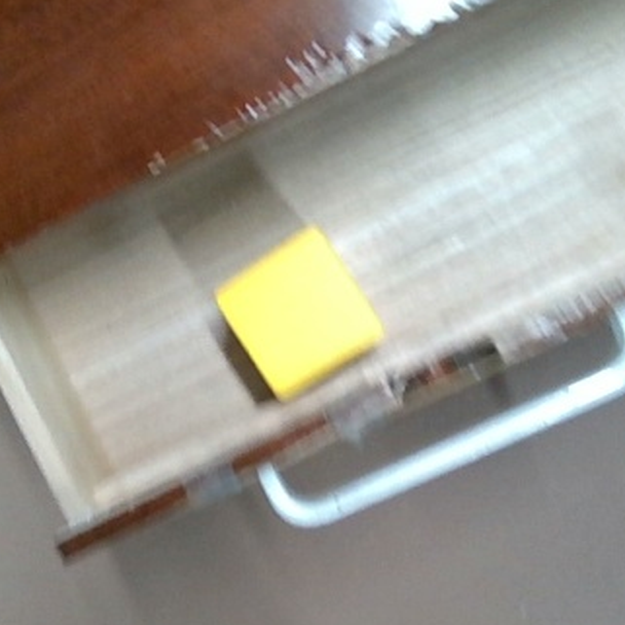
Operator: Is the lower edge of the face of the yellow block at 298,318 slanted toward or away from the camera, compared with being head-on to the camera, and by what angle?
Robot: 4° toward the camera
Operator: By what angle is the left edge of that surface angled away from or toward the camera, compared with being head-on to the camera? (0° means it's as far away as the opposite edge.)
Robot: 5° away from the camera
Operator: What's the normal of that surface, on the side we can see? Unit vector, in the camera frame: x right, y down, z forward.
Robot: [-0.06, -0.08, -0.99]
